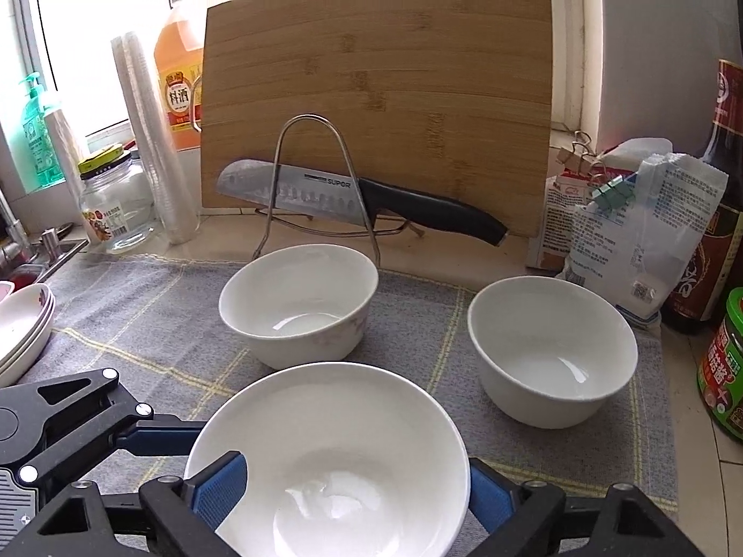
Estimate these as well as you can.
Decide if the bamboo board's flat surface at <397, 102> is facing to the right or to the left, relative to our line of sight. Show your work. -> Normal (right, down, forward): [-0.34, 0.24, -0.91]
Result: left
